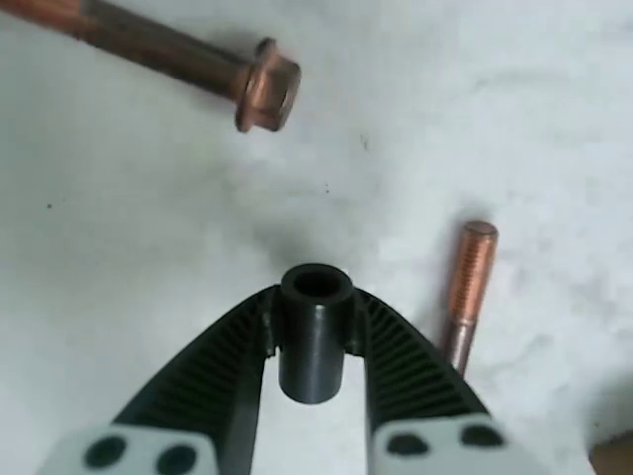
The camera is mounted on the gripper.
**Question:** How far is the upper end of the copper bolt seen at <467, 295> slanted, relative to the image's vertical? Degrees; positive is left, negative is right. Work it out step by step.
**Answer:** Ends: upper <483, 221>; lower <451, 371>
Result: -12

